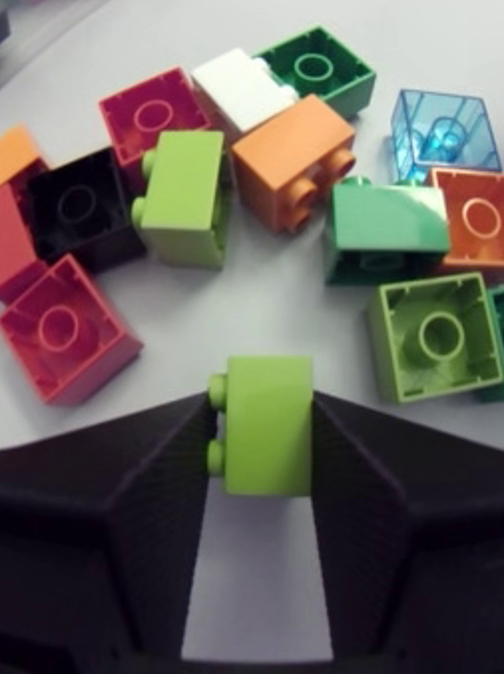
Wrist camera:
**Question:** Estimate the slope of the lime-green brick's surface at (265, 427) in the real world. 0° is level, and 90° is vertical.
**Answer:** 8°

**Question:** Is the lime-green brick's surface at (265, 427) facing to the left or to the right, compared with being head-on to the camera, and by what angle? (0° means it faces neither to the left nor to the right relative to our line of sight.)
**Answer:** 3° right

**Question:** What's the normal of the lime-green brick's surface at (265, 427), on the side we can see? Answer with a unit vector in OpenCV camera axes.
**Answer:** (0.03, -0.07, -1.00)

